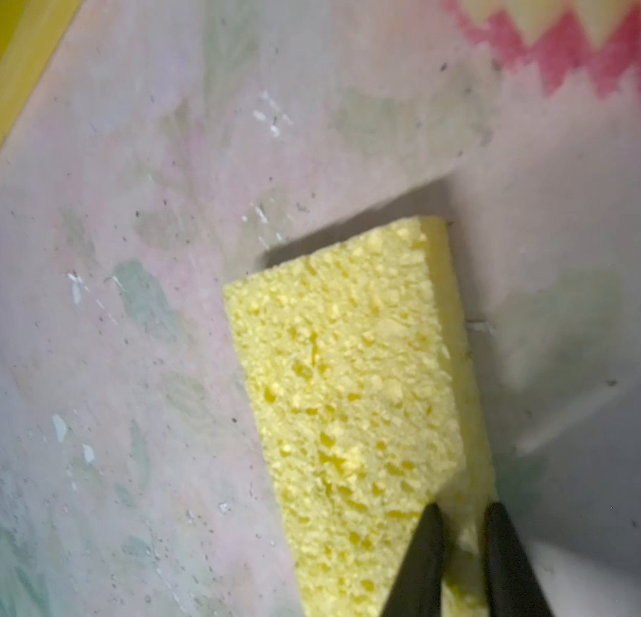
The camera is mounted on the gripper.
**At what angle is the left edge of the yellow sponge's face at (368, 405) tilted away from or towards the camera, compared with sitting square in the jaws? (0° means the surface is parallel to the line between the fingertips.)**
Away by 23 degrees.

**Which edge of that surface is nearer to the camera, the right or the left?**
Right.

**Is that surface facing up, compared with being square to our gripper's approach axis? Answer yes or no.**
Yes.

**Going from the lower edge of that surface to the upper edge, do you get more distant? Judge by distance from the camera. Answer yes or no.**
No.

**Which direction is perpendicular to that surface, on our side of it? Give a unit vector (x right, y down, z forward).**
(-0.70, 0.10, -0.71)

